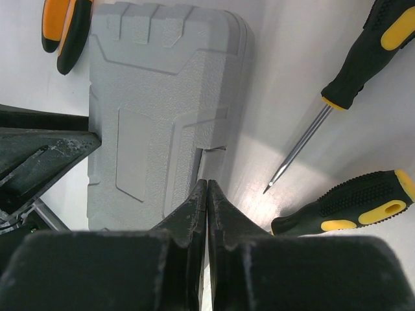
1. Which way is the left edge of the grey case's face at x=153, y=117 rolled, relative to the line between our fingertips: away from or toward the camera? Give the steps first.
Normal (right, down, forward): x=-0.53, y=0.19, z=-0.83
Line between the fingertips: x=1.00, y=0.00, z=0.00
Result: away from the camera
